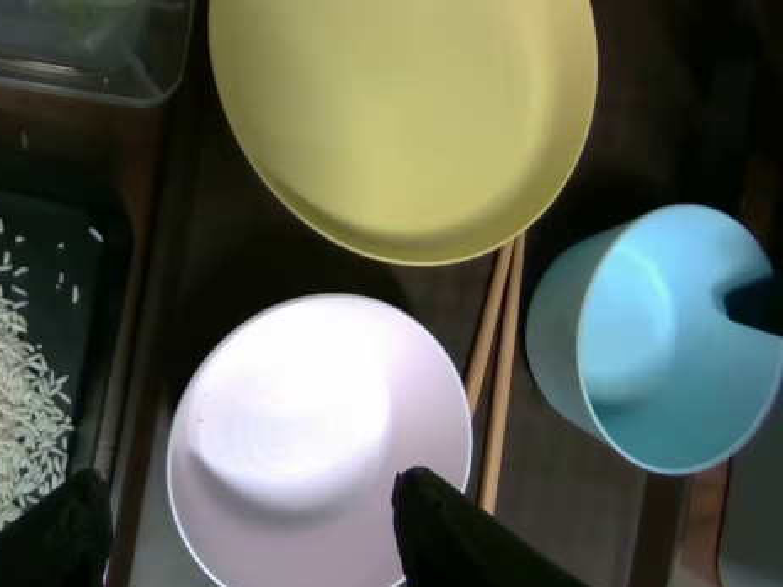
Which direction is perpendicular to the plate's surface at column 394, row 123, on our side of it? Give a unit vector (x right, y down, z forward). x=0.47, y=0.03, z=-0.88
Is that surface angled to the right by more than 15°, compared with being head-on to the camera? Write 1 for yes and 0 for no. 1
